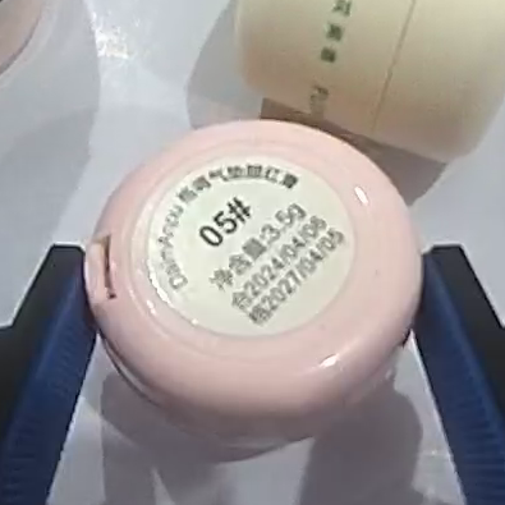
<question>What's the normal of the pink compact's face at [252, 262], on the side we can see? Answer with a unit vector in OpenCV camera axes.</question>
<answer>[-0.01, -0.41, -0.91]</answer>
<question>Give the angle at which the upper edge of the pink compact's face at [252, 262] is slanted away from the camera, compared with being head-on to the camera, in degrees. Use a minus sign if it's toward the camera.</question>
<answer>24</answer>
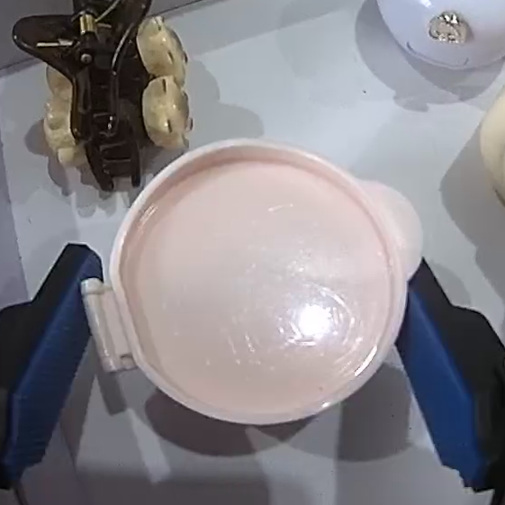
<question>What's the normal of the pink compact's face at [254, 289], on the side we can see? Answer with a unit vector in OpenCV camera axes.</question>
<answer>[0.03, -0.24, -0.97]</answer>
